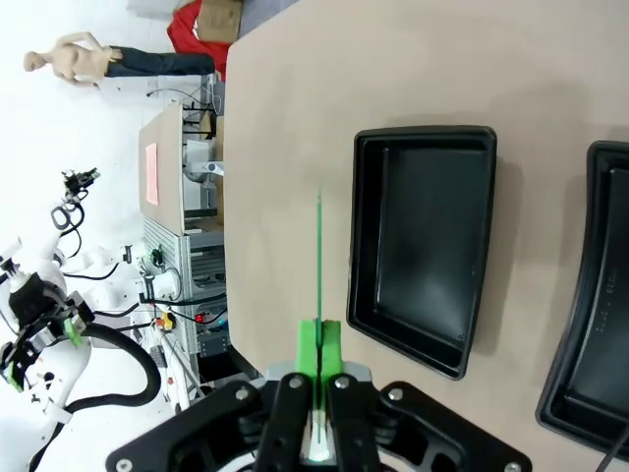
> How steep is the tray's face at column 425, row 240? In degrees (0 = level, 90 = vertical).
1 degree
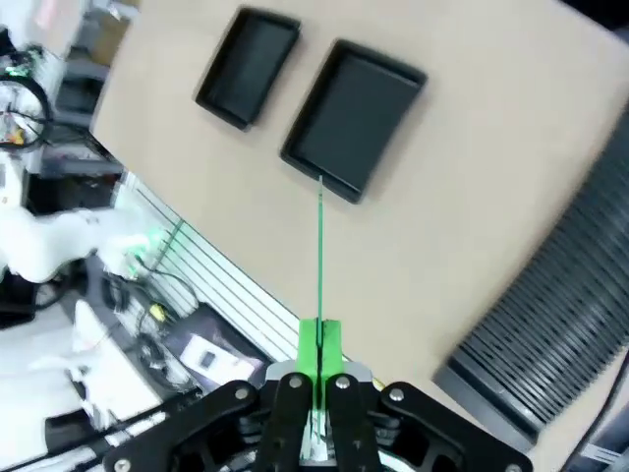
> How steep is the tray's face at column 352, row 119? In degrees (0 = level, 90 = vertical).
1 degree
